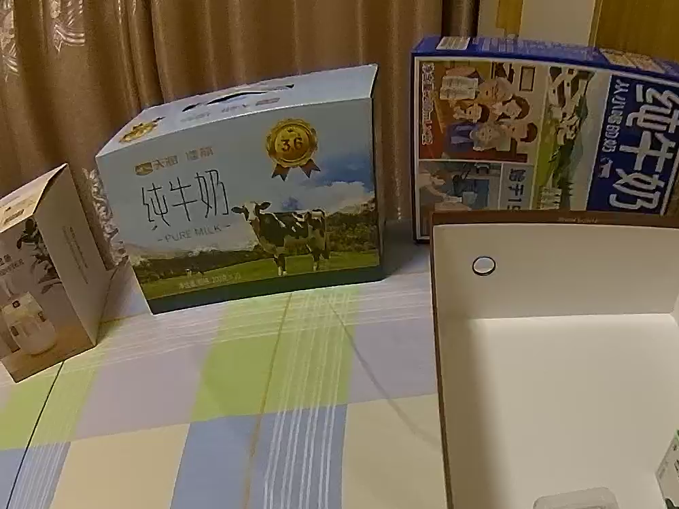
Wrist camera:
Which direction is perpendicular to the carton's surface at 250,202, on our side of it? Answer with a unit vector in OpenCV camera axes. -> [-0.06, 0.54, -0.84]
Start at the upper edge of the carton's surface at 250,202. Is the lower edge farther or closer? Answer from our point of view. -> Farther
